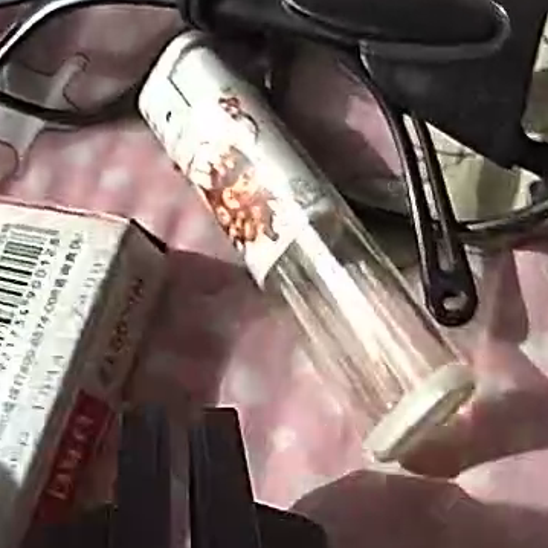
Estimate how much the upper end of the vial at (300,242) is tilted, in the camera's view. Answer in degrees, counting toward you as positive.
-27

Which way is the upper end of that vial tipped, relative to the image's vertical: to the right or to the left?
left

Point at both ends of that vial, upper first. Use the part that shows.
(154,53) and (442,433)

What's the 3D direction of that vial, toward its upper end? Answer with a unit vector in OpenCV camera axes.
(-0.53, -0.73, 0.42)

